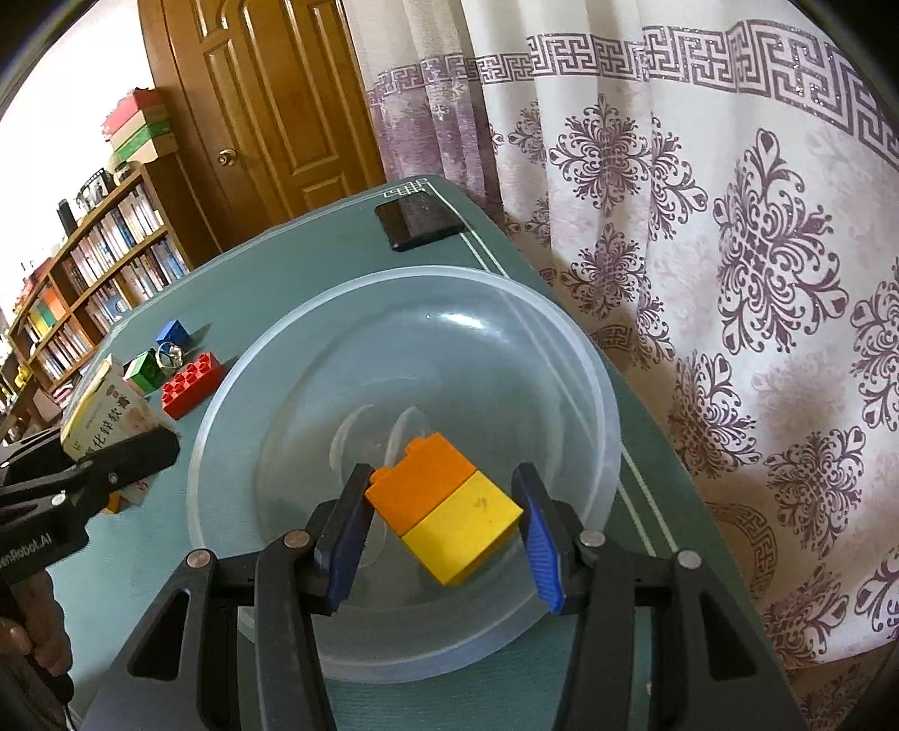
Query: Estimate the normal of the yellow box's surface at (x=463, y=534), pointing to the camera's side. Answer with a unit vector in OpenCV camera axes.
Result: (-0.07, -0.59, -0.80)
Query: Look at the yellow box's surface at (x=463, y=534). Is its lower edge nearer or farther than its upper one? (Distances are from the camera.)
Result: nearer
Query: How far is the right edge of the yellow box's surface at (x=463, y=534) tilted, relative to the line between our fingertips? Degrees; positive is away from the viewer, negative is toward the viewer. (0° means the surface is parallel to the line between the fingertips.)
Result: -5
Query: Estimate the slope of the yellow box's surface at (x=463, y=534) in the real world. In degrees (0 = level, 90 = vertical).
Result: 9 deg
